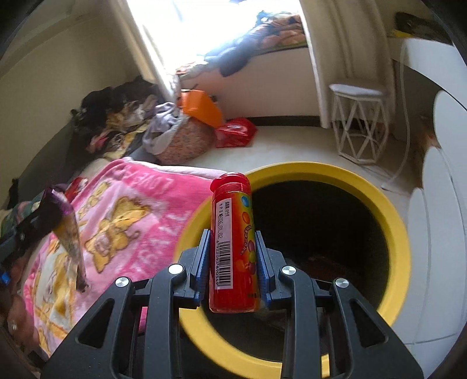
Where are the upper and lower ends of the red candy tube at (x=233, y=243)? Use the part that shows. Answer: (x=230, y=173) and (x=235, y=313)
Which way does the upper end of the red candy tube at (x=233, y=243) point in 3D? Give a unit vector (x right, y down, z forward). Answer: (-0.04, -0.84, 0.55)
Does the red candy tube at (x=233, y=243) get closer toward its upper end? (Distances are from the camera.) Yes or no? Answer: No
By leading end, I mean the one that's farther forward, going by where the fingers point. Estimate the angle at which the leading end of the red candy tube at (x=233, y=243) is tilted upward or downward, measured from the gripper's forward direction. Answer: 43 degrees up
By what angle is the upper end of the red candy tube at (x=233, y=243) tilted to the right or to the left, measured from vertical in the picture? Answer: 2 degrees left
